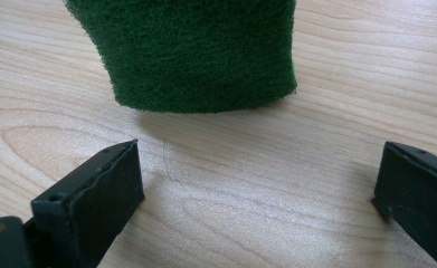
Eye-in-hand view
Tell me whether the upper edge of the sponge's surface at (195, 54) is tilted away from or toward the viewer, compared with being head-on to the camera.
toward the viewer
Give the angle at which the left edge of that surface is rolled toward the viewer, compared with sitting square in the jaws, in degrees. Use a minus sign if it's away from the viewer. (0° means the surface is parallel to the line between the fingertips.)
3
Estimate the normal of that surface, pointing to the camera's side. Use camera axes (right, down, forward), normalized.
x=0.02, y=0.90, z=-0.43
